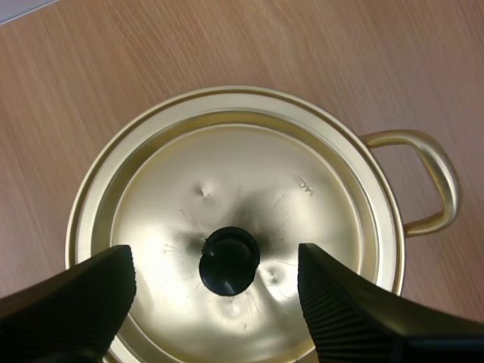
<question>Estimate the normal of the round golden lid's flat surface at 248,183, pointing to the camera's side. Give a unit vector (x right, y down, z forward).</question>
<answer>x=-0.08, y=-0.01, z=-1.00</answer>
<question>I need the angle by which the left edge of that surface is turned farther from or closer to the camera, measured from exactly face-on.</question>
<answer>4 degrees farther</answer>
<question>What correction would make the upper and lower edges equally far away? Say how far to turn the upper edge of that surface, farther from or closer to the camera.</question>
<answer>0 degrees</answer>
